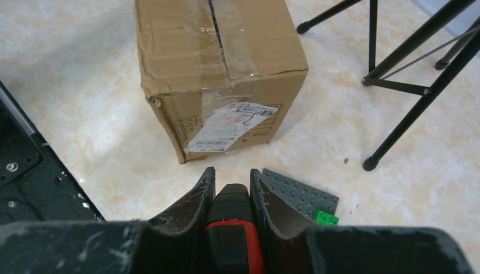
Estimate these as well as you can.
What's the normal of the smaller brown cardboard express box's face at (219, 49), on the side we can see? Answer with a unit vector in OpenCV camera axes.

[0.05, -0.35, -0.94]

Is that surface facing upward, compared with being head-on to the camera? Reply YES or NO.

YES

